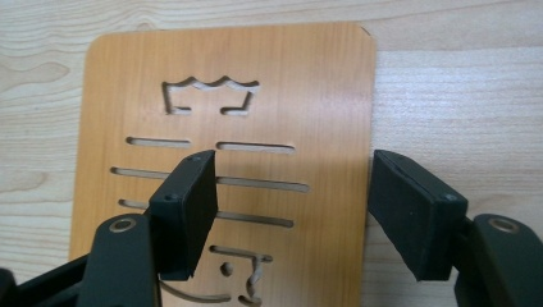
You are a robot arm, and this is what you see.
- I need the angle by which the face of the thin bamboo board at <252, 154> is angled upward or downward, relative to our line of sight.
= 2 degrees up.
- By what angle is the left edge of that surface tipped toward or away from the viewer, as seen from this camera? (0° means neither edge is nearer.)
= 18 degrees away.
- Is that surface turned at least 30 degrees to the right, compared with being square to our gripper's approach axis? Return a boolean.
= False
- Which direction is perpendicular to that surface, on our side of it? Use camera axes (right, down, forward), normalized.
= x=-0.24, y=-0.03, z=-0.97
